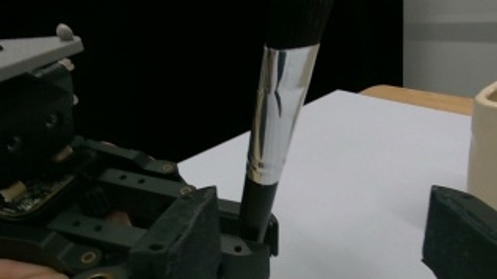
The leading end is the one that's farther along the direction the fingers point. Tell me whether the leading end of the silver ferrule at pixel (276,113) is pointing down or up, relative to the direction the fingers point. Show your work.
Ends: lower (261,183); upper (292,37)
Axis, upper to lower (right, down, forward): (-0.14, 0.83, 0.53)
Fingers: (0.12, -0.17, 0.98)
Result: down
